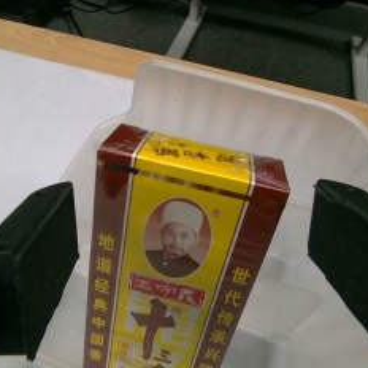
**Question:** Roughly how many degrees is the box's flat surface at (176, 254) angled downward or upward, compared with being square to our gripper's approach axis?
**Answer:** down by 9 degrees

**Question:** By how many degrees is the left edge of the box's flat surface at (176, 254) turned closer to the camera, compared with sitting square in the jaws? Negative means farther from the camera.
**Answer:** -11

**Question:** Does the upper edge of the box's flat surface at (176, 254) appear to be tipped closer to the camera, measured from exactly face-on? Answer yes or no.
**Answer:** yes

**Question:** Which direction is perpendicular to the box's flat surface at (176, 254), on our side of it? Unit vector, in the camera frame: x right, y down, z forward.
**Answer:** [-0.14, 0.46, -0.88]

